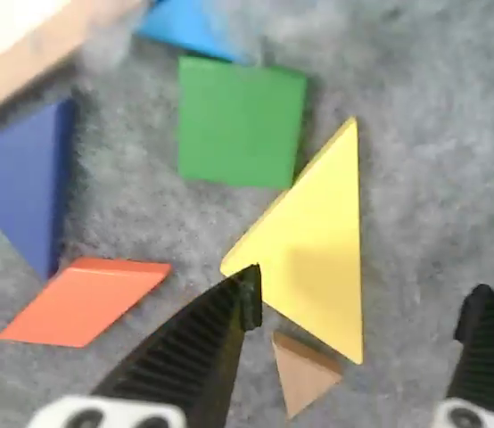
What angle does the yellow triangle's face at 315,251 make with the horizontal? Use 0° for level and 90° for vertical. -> 2 deg
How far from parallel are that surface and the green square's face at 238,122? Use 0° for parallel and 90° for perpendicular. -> 2 deg
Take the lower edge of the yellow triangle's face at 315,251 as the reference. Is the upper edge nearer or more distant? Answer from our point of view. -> Nearer
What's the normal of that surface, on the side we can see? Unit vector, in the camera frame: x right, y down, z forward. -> [-0.07, 0.42, -0.90]
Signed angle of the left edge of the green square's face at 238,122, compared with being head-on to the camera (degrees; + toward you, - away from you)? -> -4
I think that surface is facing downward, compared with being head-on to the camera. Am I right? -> Yes
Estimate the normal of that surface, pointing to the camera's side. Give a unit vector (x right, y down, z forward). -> [-0.04, 0.43, -0.90]
